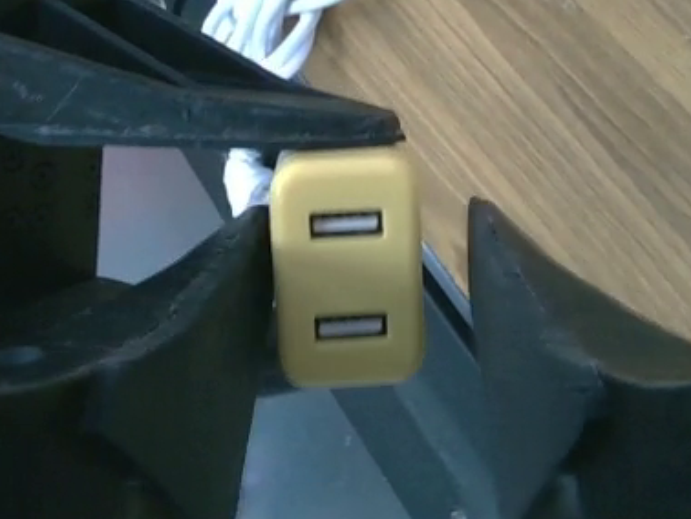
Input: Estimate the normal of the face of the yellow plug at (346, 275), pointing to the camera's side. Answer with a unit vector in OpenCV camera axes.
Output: (0.02, 0.29, -0.96)
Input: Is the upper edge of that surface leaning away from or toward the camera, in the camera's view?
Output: Toward the camera
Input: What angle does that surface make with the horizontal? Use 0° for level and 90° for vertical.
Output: 52 degrees
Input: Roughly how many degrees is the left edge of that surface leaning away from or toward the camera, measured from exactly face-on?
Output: Toward the camera by 1 degree
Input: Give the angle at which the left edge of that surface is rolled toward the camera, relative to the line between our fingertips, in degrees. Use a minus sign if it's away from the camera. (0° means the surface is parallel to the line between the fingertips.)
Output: 5
